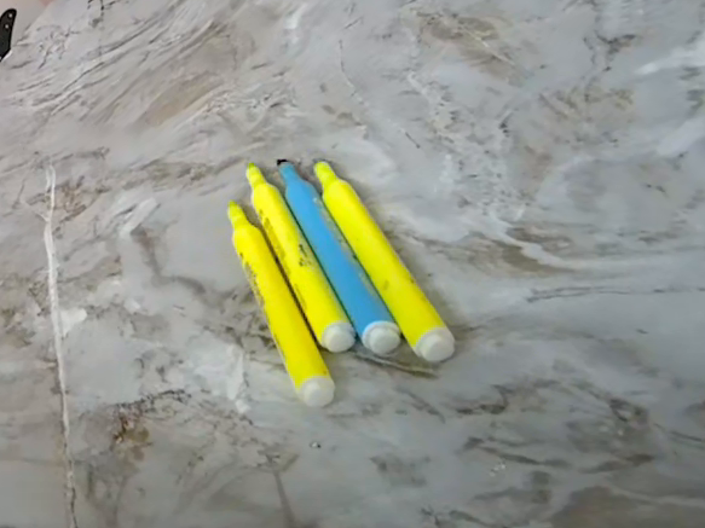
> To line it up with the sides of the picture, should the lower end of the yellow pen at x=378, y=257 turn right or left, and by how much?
Turn it left by 33 degrees
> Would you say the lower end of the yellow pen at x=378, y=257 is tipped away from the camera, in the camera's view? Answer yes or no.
No
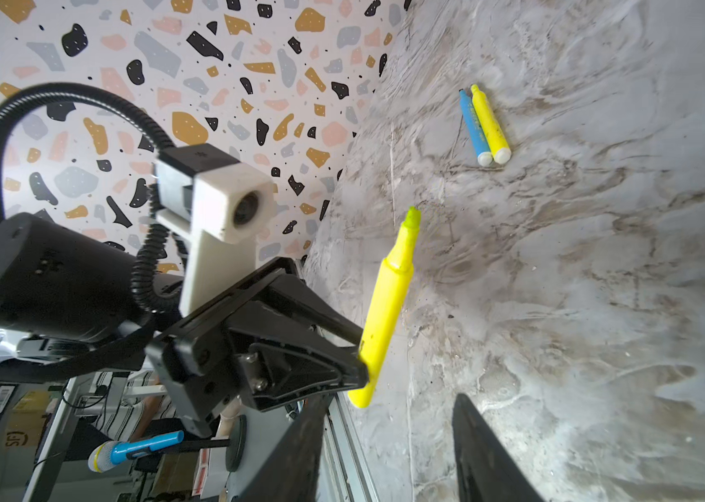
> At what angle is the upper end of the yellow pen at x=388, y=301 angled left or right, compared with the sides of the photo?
Right by 16 degrees
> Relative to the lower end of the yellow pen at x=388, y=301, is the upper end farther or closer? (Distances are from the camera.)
Closer
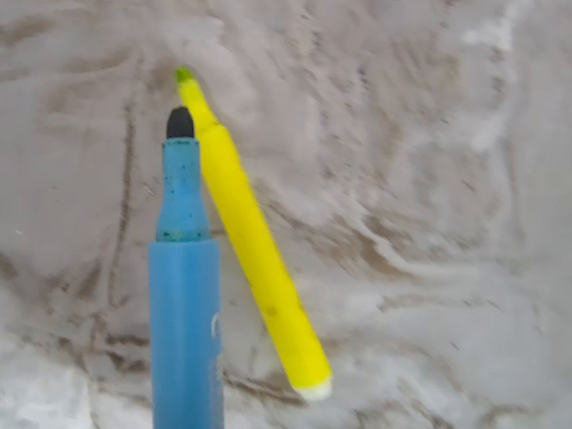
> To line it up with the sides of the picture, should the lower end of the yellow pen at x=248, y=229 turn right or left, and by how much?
Turn it left by 22 degrees
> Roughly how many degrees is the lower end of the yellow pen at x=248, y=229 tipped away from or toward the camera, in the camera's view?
0 degrees
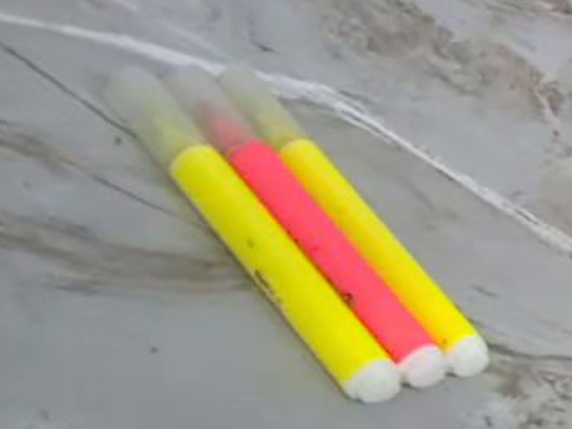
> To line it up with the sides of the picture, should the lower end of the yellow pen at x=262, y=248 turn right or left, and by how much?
Turn it left by 40 degrees
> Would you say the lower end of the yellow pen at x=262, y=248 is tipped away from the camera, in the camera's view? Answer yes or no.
No
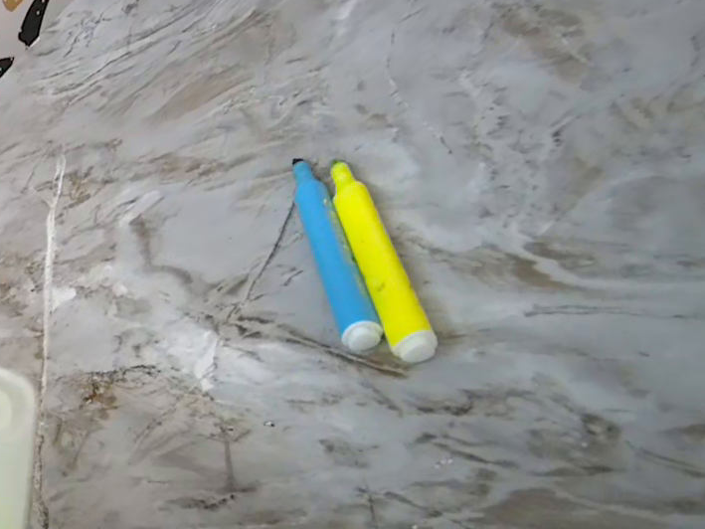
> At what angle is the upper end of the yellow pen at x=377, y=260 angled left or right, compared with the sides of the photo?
Left by 24 degrees
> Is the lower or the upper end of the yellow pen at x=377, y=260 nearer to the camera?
The lower end
